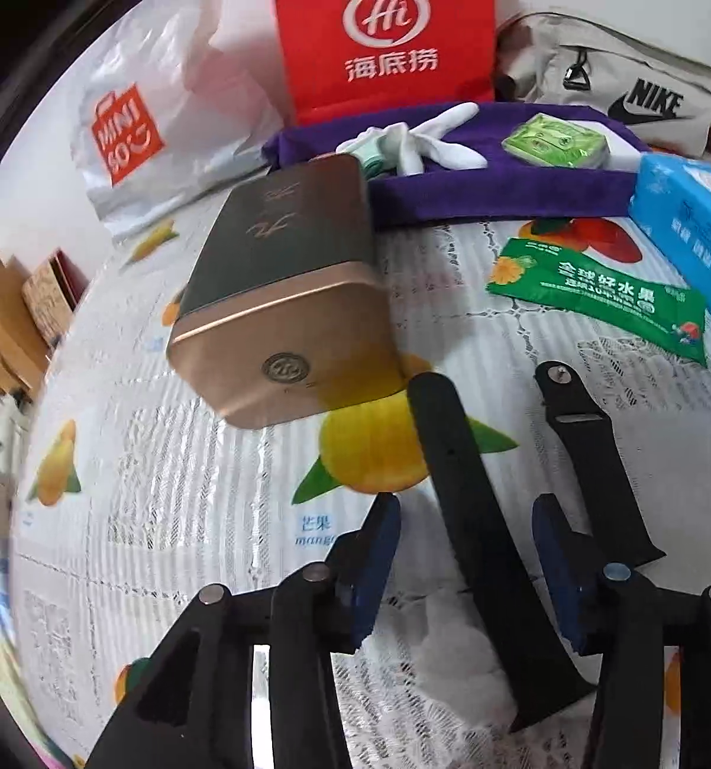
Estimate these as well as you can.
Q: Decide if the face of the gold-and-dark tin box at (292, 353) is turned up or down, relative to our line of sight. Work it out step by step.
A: Normal (right, down, forward): [0.11, 0.78, -0.62]
Result: Down.
